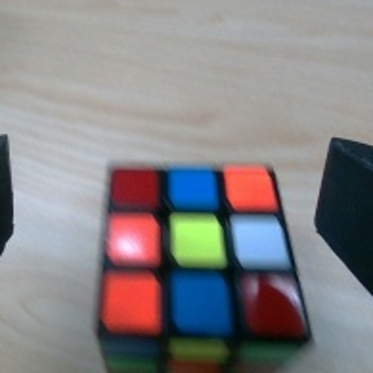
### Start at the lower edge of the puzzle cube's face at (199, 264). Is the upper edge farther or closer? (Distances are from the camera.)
Farther.

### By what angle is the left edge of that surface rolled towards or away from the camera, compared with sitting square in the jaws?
Away by 2°.

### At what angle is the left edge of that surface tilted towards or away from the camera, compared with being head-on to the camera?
Towards by 8°.

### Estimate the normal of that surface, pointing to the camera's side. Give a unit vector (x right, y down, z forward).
(0.09, -0.57, -0.82)

